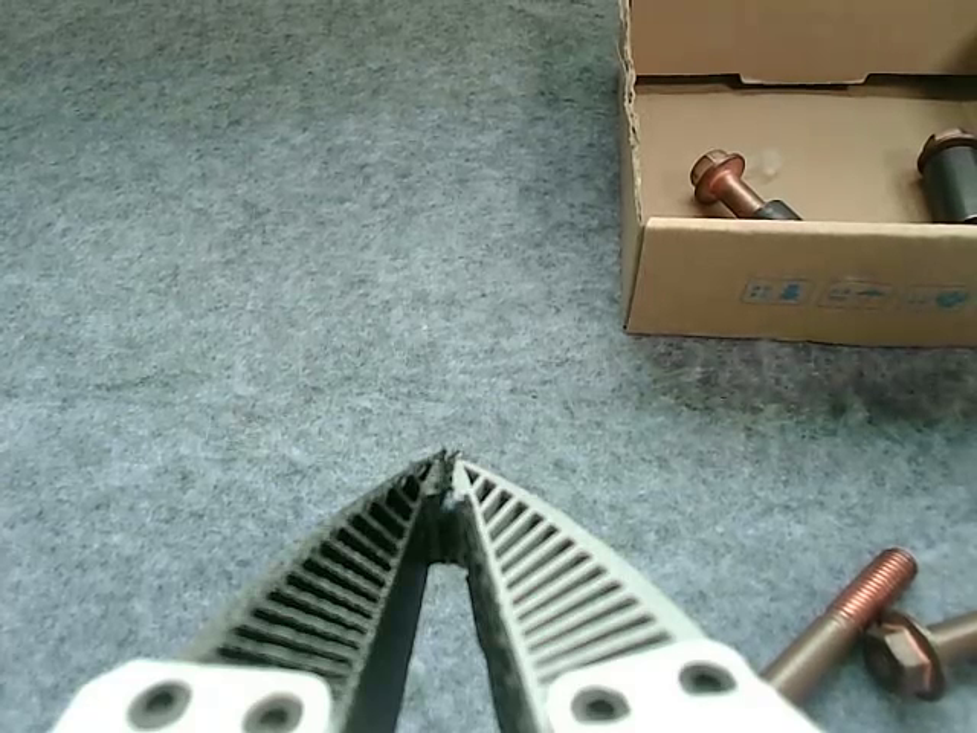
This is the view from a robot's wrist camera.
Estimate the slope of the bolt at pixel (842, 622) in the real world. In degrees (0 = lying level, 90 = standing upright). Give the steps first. Ends: upper (906, 551); lower (779, 692)
Axis, lower to upper (right, down, forward): x=0.77, y=-0.54, z=0.34
Up: x=-0.07, y=-0.54, z=-0.84
Result: 3°
